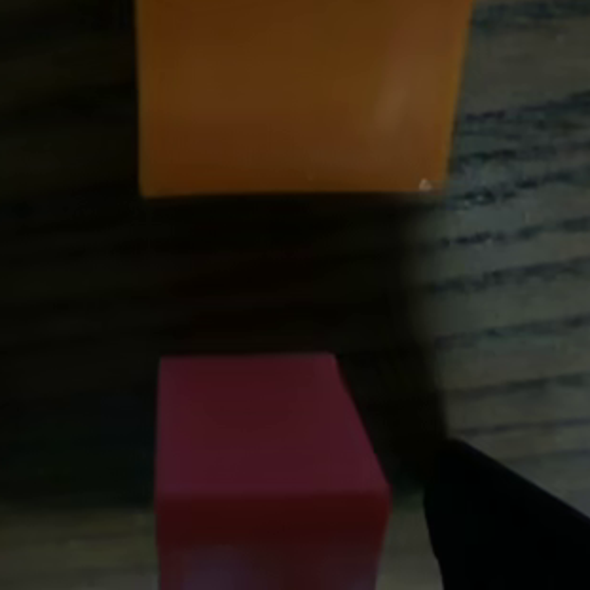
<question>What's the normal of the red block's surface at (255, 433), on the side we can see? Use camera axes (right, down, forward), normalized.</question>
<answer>x=0.04, y=-0.91, z=-0.42</answer>
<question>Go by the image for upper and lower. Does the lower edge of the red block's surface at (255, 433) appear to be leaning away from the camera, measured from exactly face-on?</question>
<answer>no</answer>
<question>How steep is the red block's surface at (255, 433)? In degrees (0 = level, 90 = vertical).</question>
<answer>87°</answer>
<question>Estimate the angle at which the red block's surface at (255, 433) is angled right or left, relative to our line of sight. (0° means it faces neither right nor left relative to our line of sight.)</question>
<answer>2° right</answer>
